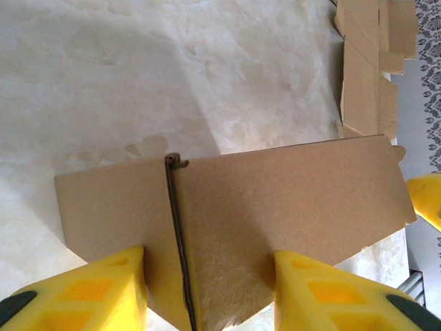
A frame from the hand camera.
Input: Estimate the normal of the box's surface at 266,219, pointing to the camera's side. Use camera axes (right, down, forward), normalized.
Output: (0.61, -0.17, -0.78)
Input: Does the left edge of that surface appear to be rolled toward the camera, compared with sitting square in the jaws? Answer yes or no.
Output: Yes
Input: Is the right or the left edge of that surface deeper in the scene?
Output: Right
